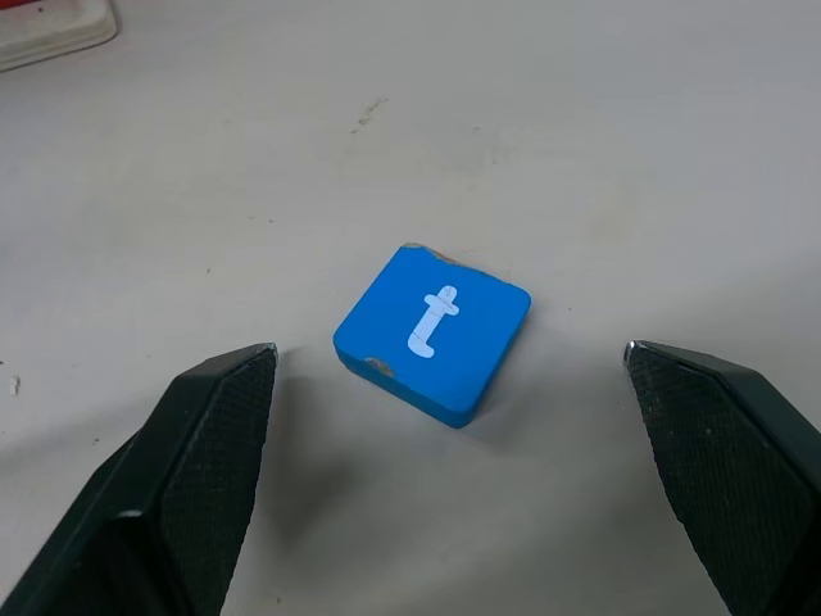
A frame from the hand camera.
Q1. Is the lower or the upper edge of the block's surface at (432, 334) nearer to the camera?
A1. lower

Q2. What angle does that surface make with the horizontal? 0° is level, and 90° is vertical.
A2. 2°

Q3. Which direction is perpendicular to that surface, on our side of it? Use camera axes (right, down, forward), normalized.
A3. x=-0.02, y=-0.55, z=-0.84

